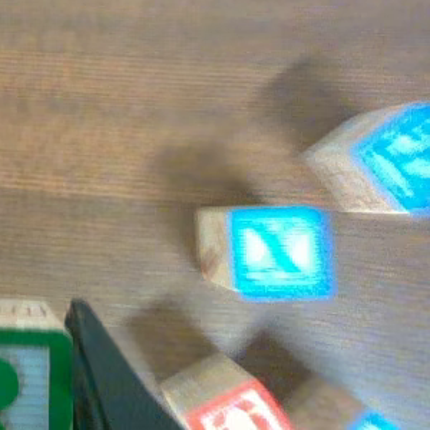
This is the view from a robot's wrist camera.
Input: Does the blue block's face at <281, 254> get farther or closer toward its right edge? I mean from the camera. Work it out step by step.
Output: Normal (right, down, forward): x=0.35, y=0.04, z=-0.94
Result: farther
